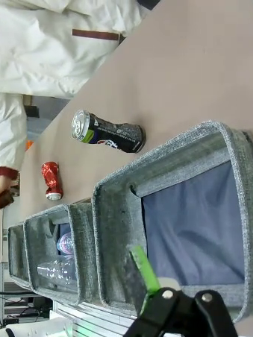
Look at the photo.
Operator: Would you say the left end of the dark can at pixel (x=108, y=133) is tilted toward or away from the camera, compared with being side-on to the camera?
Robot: Toward the camera.
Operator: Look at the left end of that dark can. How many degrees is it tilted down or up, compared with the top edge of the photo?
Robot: Up by 13°.
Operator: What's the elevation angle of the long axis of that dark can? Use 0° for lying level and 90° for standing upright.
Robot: 84°.
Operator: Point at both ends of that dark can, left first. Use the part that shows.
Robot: (x=71, y=125) and (x=145, y=142)
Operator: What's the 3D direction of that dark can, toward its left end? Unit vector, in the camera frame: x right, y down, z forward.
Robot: (-0.84, -0.15, -0.52)
